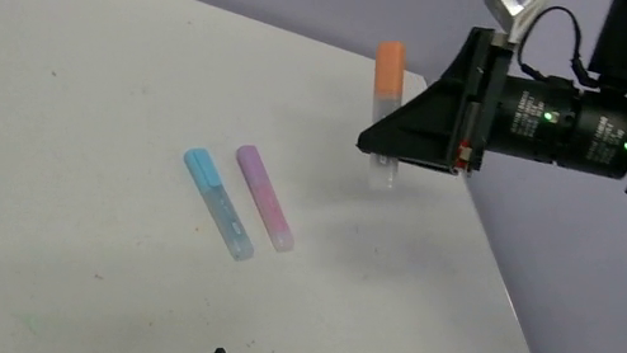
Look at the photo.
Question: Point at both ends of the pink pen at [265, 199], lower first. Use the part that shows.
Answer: [286, 251] and [244, 145]

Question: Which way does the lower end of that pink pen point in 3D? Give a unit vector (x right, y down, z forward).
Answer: (0.37, 0.89, -0.25)

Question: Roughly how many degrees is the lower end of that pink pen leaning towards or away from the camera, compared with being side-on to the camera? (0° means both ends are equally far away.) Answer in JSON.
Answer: {"direction": "towards", "degrees": 14}

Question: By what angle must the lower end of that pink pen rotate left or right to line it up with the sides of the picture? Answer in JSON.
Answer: {"turn": "left", "degrees": 22}

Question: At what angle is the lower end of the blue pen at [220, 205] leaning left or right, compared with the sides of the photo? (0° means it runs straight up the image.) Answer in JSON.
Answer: {"direction": "right", "degrees": 26}

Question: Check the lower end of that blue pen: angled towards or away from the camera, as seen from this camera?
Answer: Towards.

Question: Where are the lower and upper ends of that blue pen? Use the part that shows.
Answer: [246, 259] and [193, 148]

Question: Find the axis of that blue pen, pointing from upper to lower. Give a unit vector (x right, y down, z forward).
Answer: (0.43, 0.87, -0.23)

